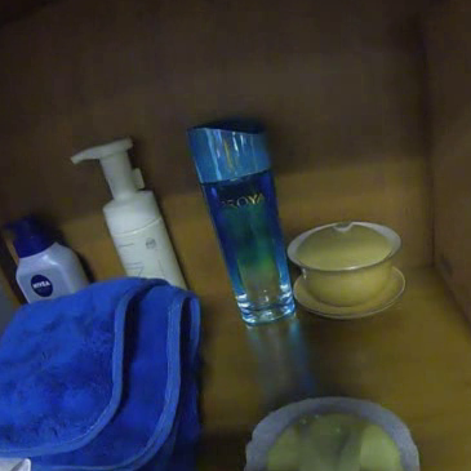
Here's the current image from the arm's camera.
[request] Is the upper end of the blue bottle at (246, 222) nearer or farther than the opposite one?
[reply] Nearer
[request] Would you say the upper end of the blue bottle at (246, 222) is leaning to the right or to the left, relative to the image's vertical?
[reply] To the left
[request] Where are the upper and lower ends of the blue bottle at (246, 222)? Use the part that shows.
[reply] (224, 122) and (271, 323)
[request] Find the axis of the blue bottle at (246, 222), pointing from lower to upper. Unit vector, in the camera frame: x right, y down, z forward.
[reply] (-0.21, -0.90, -0.39)
